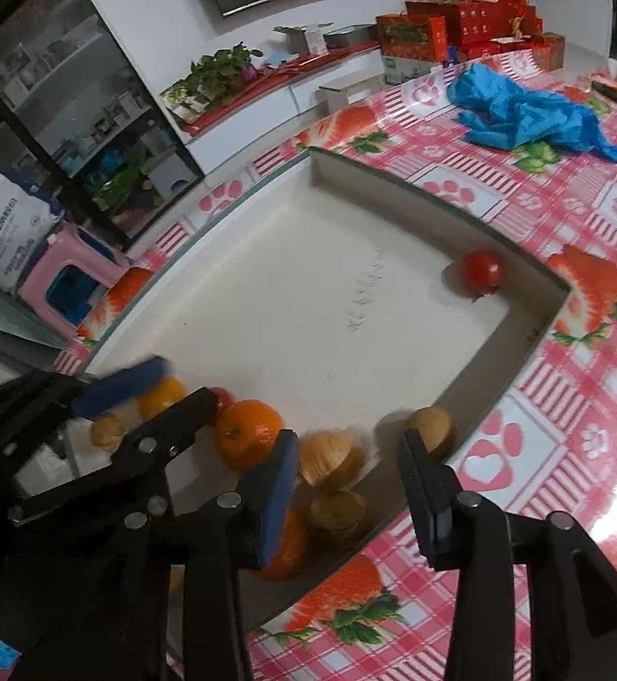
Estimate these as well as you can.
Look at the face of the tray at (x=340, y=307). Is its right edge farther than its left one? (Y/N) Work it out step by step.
Normal (right, down, forward): x=-0.31, y=-0.40, z=-0.86
Result: N
